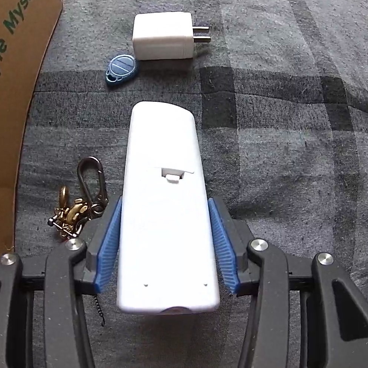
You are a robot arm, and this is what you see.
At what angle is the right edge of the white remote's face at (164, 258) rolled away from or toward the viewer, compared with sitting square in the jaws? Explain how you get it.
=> Normal (right, down, forward): x=0.11, y=-0.56, z=-0.82
Line between the fingertips: x=1.00, y=0.00, z=0.07
Result: away by 3°
